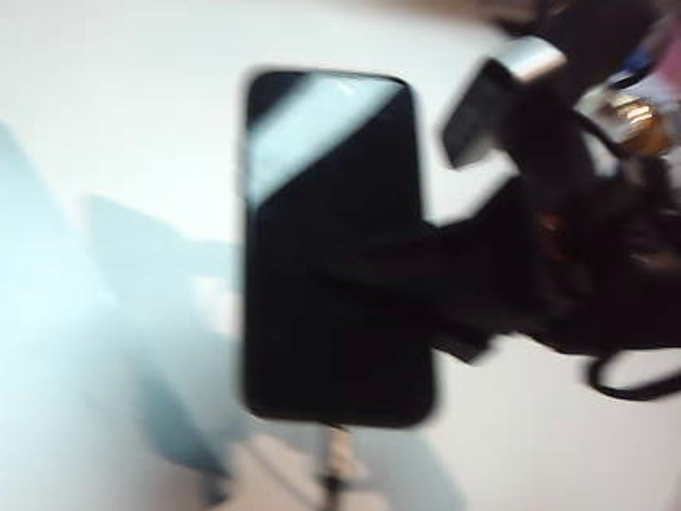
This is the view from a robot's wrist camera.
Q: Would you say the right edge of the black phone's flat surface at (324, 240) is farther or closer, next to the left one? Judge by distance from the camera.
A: Farther
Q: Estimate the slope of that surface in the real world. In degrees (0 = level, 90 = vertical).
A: 39°
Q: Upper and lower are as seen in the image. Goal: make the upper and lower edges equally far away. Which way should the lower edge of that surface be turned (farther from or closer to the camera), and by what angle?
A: Turn it farther from the camera by 22°
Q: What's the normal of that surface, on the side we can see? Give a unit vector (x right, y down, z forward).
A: [0.22, -0.36, -0.91]
